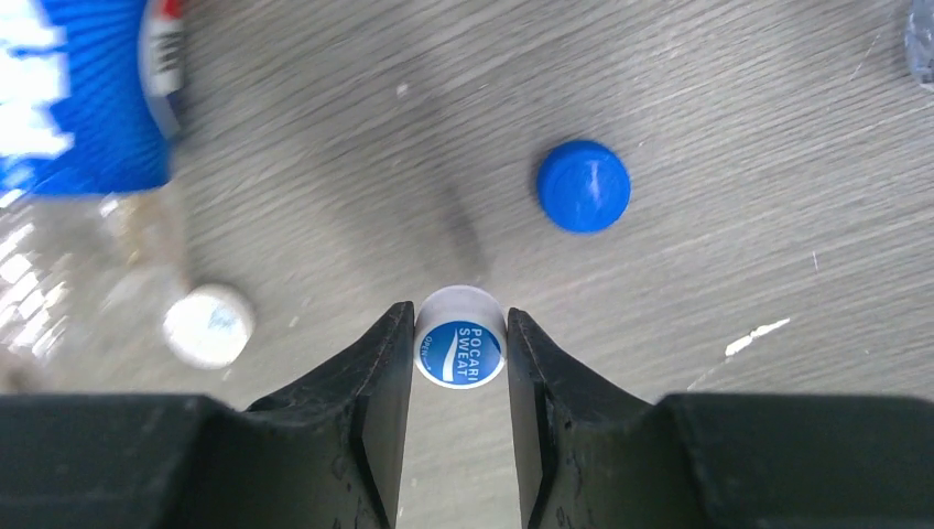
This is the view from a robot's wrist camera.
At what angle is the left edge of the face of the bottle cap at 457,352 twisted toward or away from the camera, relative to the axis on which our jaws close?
Toward the camera by 2 deg.
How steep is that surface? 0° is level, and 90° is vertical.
11 deg.
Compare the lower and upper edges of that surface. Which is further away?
The lower edge.
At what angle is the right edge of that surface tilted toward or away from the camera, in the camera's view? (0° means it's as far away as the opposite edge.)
0 deg.
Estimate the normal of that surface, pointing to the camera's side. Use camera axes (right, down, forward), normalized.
x=0.02, y=0.25, z=-0.97
